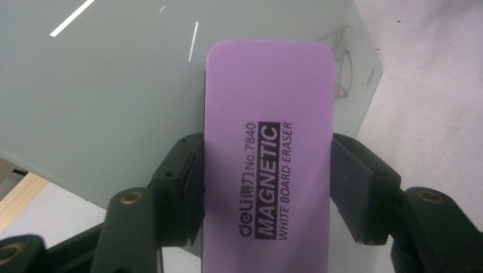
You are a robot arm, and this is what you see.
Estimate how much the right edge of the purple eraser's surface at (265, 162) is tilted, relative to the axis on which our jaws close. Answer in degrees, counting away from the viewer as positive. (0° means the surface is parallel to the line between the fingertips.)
0
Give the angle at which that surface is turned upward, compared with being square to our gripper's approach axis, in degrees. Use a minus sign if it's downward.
20
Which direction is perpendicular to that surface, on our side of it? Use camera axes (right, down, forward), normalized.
(0.00, -0.04, -1.00)
